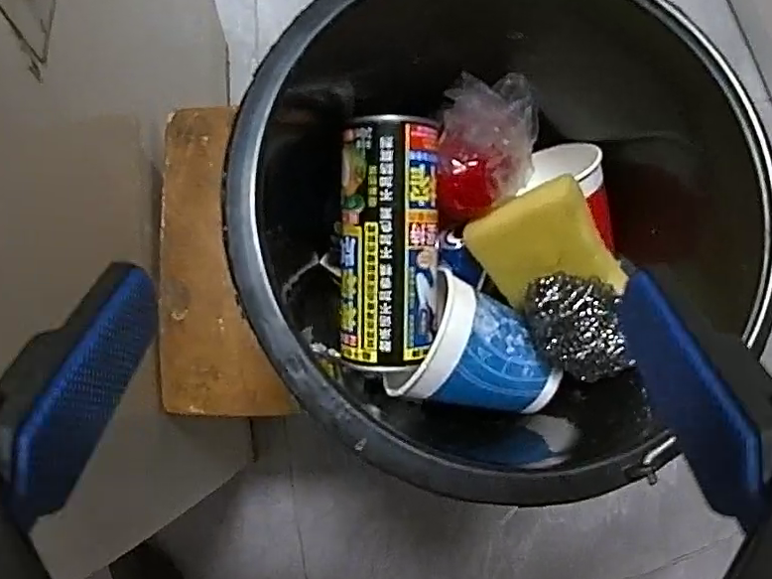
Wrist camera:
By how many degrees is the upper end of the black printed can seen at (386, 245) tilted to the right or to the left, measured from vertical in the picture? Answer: 1° left
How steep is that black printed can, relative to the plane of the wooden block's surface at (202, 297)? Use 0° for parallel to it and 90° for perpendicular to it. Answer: 13°
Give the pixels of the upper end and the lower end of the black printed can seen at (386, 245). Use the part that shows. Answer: (384, 115) and (387, 375)
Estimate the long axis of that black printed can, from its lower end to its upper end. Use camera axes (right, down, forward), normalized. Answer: (-0.01, -1.00, -0.08)
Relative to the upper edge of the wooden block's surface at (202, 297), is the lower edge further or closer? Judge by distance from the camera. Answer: Closer
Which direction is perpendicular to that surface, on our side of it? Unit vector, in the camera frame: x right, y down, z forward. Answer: (0.07, -0.15, -0.99)
